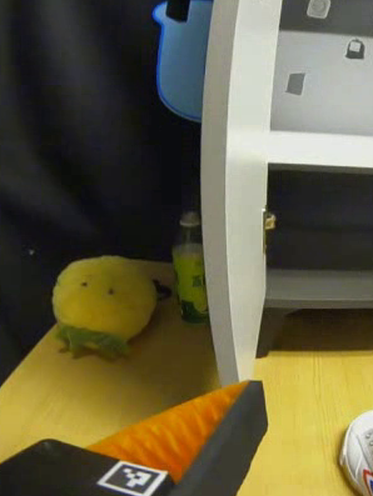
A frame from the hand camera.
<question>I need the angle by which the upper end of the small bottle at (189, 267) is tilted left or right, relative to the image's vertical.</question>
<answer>Left by 4 degrees.</answer>
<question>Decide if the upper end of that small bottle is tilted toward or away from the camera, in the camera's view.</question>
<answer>Toward.</answer>
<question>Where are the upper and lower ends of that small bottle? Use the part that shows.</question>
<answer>(187, 211) and (194, 323)</answer>
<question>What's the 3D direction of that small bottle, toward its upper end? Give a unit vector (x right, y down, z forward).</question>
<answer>[-0.03, -0.95, -0.32]</answer>
